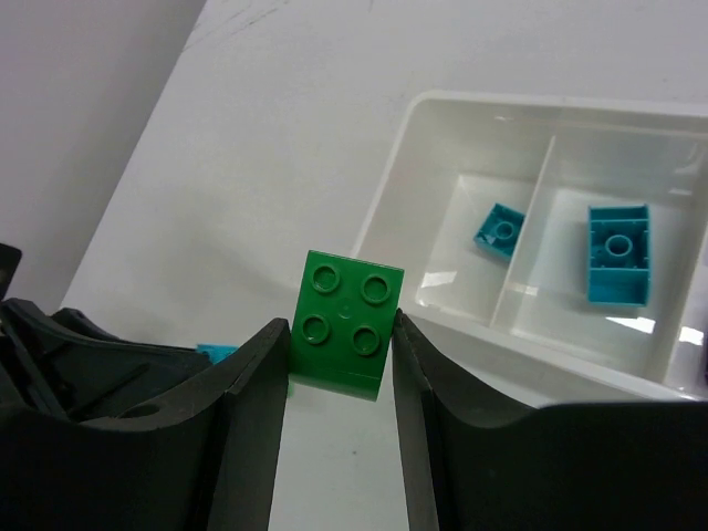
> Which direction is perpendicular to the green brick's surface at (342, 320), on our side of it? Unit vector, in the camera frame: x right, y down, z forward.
[-0.01, -0.11, -0.99]
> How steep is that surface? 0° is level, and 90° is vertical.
29°
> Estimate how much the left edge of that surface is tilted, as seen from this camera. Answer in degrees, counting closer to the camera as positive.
-2
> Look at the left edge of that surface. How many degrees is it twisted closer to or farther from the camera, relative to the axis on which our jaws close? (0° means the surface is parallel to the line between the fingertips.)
0°
